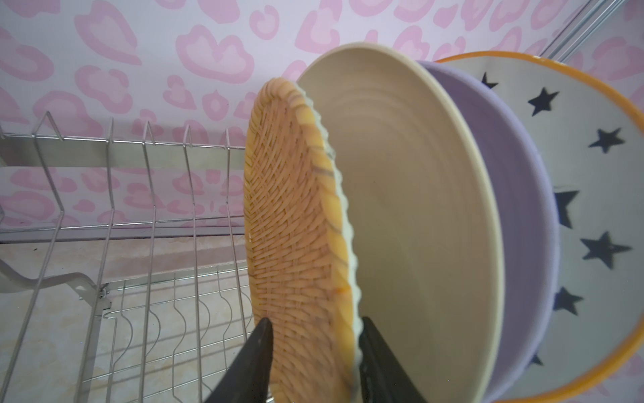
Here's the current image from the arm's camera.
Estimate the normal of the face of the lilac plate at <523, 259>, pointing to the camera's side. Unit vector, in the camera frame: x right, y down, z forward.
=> x=-0.76, y=-0.08, z=-0.65
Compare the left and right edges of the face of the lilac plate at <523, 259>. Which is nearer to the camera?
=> the right edge
